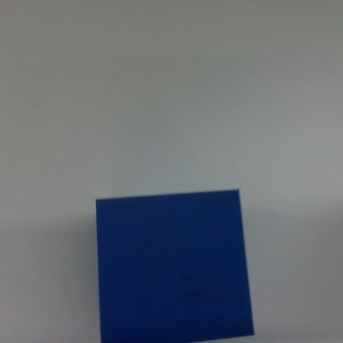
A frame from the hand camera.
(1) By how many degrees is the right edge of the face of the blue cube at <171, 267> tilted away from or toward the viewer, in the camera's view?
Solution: toward the viewer by 1°
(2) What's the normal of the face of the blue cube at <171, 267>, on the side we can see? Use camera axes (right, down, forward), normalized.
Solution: x=-0.02, y=-0.06, z=-1.00
